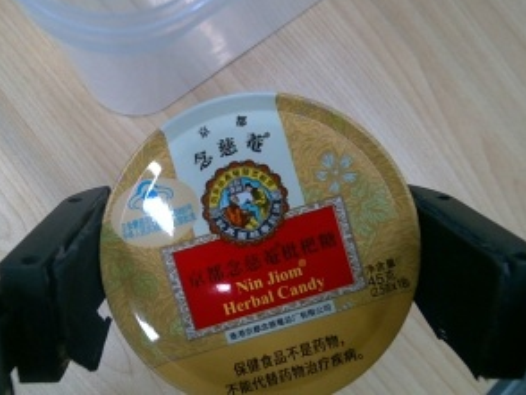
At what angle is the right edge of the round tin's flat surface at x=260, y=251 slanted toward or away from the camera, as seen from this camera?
7 degrees away
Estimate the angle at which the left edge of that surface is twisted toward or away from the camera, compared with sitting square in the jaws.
0 degrees
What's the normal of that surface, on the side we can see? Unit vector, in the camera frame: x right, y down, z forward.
(0.12, 0.05, -0.99)
